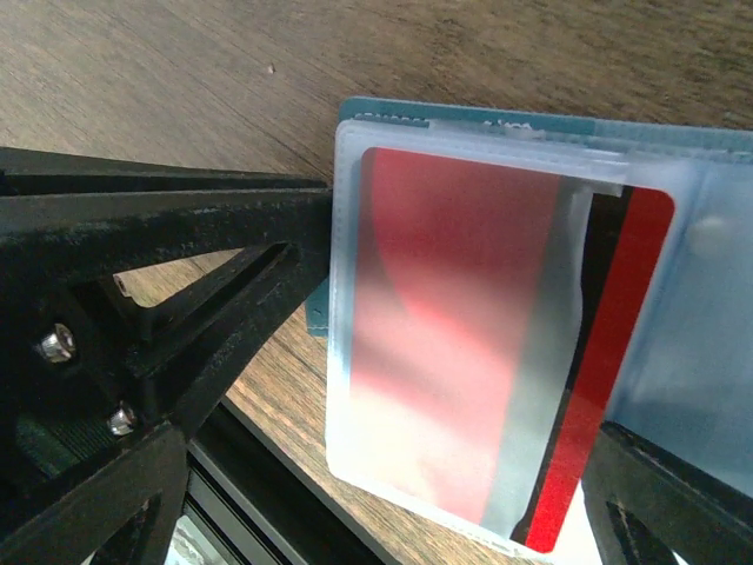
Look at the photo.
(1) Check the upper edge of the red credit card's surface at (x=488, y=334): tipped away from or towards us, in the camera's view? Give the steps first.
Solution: Normal (right, down, forward): [-0.43, 0.35, -0.83]
Result: towards us
